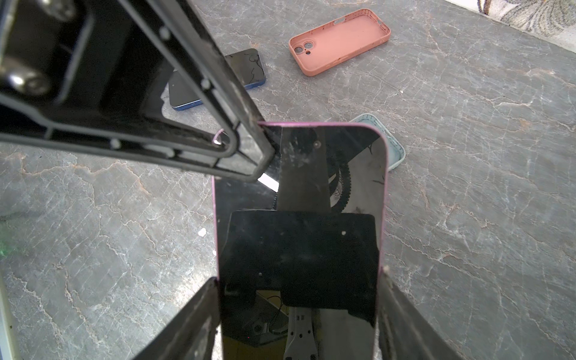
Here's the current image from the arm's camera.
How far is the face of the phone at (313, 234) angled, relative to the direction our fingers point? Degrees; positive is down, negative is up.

-17

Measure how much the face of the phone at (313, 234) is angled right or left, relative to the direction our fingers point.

0 deg

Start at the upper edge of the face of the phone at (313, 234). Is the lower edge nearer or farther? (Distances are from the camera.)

farther

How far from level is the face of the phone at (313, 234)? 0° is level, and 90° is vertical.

34 deg

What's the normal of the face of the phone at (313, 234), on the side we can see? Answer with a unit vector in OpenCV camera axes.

[-0.02, 0.21, -0.98]

